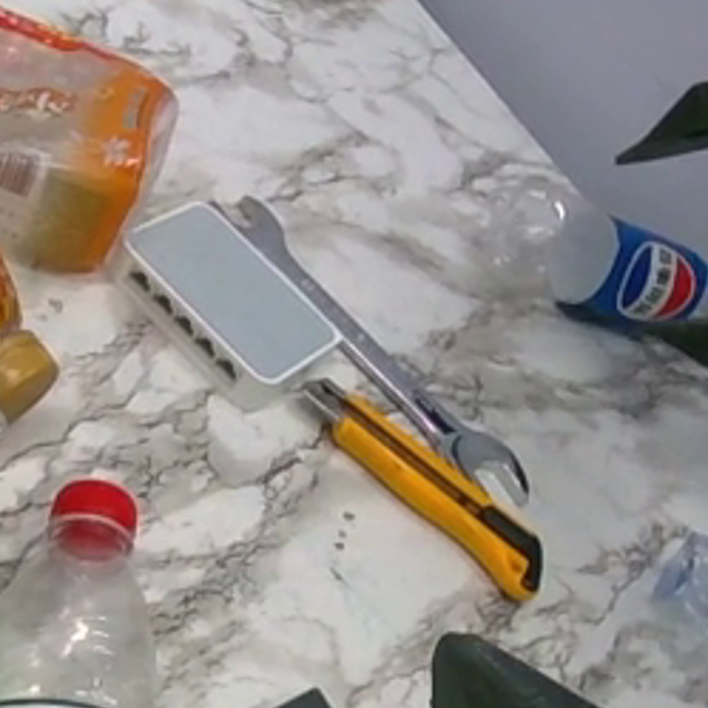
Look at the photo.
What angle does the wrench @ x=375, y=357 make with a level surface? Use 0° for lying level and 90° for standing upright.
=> 0 deg
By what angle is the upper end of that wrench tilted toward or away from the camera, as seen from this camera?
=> away by 9 deg
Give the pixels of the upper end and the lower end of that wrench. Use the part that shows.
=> x=233, y=210 and x=518, y=507
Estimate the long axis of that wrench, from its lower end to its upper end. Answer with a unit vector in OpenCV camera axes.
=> [-0.68, -0.71, 0.17]
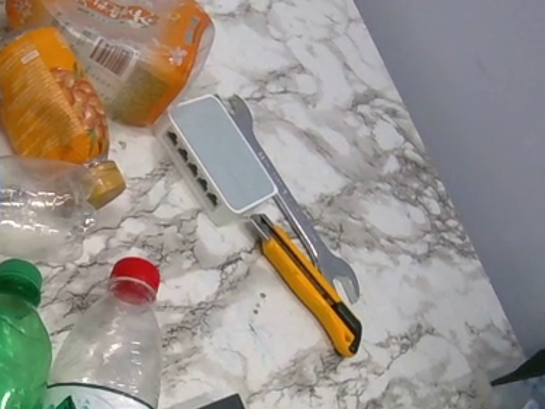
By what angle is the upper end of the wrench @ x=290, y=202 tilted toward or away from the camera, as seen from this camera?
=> away by 4 deg
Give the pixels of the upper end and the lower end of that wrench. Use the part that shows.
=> x=227, y=101 and x=351, y=303
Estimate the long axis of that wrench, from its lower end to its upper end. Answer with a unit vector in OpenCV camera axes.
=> [-0.53, -0.84, 0.08]
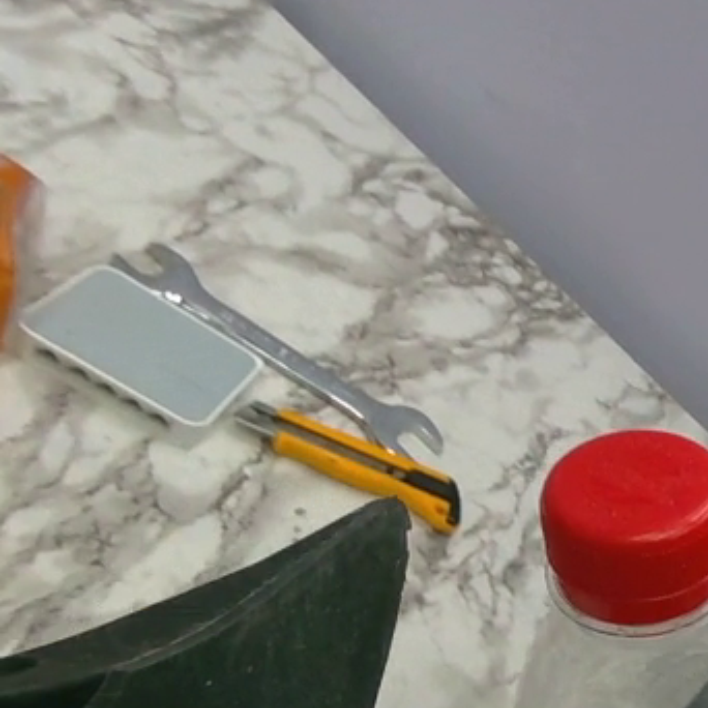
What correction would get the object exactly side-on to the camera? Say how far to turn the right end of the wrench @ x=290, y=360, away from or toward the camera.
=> turn it away from the camera by 6 deg
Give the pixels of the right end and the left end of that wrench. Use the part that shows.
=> x=435, y=456 and x=120, y=248
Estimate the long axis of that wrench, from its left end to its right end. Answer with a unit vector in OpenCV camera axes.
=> [0.81, 0.58, -0.06]
